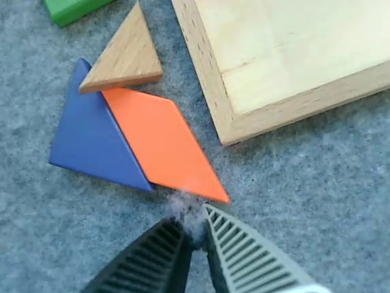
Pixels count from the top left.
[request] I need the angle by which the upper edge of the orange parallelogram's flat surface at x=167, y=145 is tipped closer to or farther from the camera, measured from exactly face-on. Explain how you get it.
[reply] Normal (right, down, forward): [-0.15, -0.11, -0.98]
Result: 7° farther
